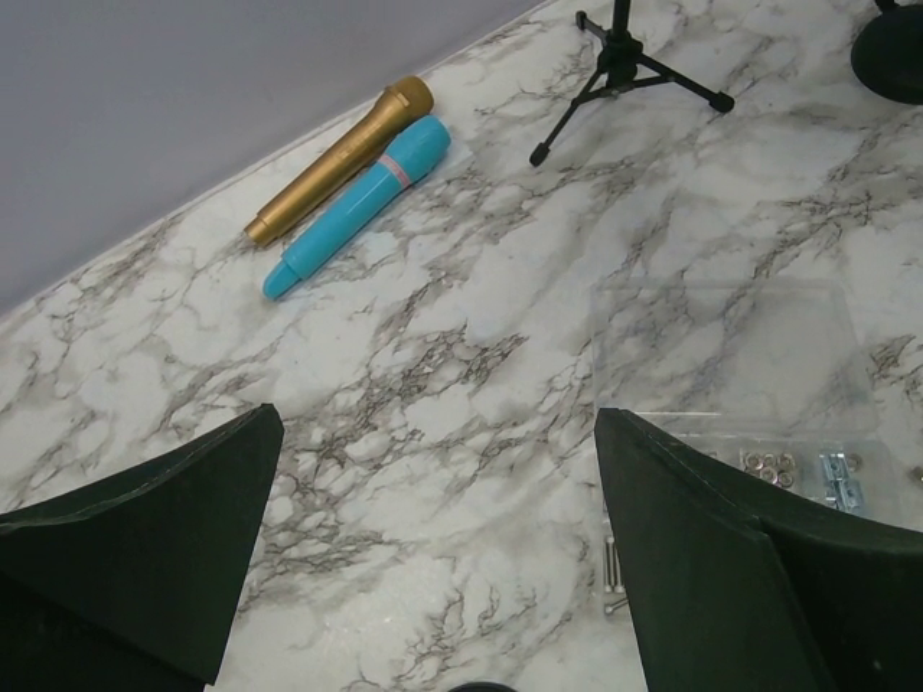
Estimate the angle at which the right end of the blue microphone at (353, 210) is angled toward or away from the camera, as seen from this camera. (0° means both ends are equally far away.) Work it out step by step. Ends: right (444, 127); left (264, 294)
Axis, left to right (right, down, forward): x=0.72, y=-0.69, z=0.07
Result: Away by 6°
